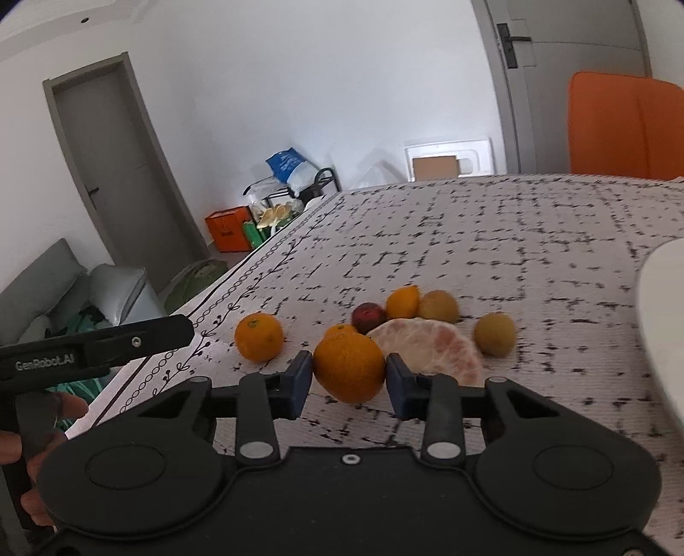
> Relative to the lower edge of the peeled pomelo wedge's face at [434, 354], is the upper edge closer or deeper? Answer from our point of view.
deeper
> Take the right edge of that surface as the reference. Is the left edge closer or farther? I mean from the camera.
farther
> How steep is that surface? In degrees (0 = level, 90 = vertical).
18°
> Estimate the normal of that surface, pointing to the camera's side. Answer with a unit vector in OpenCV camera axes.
(-0.54, -0.60, -0.59)
